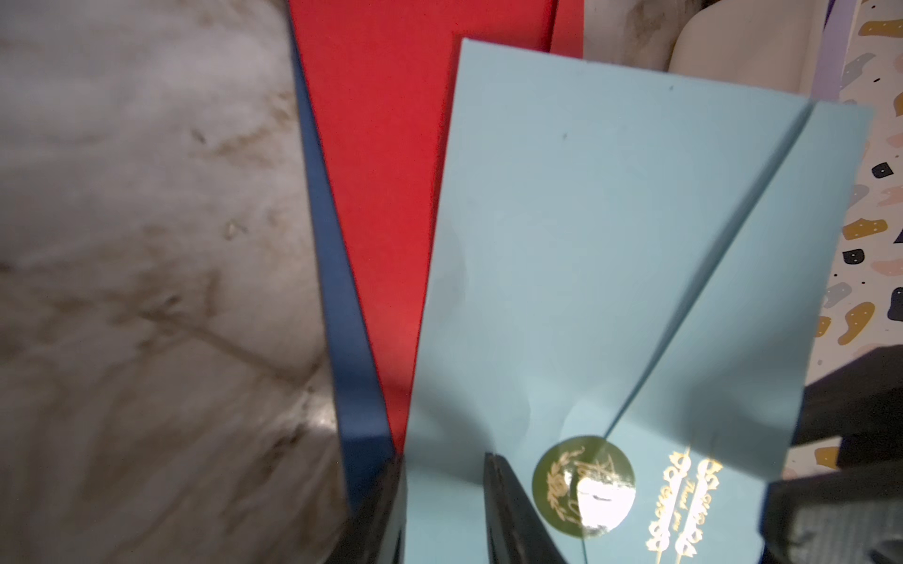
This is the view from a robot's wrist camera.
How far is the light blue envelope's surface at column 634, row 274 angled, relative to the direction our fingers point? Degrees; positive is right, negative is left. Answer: -4
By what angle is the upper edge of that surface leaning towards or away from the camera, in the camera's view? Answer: towards by 6°
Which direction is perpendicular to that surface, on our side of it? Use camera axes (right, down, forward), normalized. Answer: (-0.05, 0.10, -0.99)
